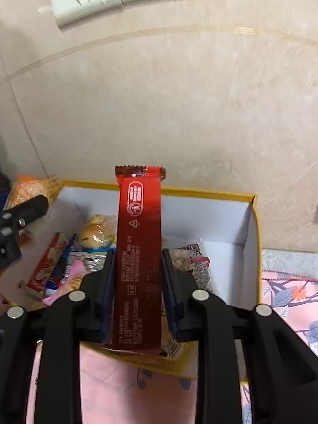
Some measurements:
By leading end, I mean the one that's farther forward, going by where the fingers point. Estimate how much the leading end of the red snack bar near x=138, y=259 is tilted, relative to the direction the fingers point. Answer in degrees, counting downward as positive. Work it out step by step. Ends: upper x=141, y=166; lower x=135, y=350
Axis, lower to upper (right, down, forward): x=-0.01, y=-0.89, z=0.45
Fingers: x=-0.09, y=-0.30, z=0.95
Result: -46
